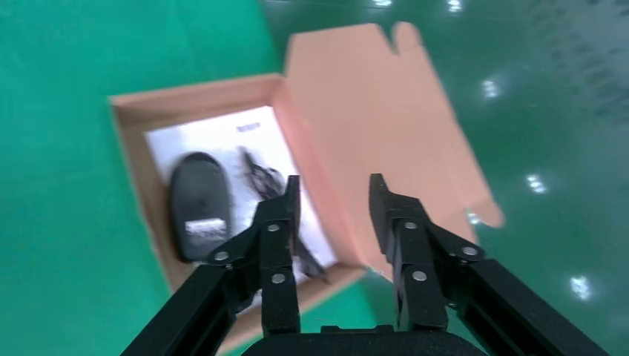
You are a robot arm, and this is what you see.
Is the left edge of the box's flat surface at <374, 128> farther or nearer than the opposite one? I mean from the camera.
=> nearer
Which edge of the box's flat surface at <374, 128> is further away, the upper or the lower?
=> upper
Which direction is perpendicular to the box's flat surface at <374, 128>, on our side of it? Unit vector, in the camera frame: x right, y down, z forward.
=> x=0.35, y=-0.18, z=-0.92
